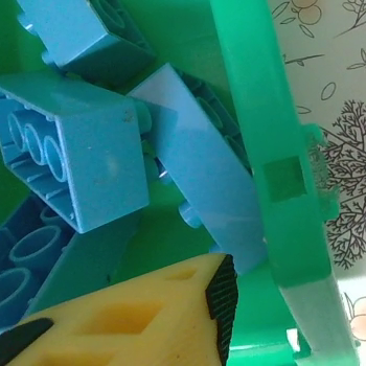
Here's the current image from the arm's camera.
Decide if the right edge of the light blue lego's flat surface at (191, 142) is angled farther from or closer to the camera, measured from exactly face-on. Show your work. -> Normal (right, down, forward): x=-0.42, y=0.01, z=-0.91
Result: Closer.
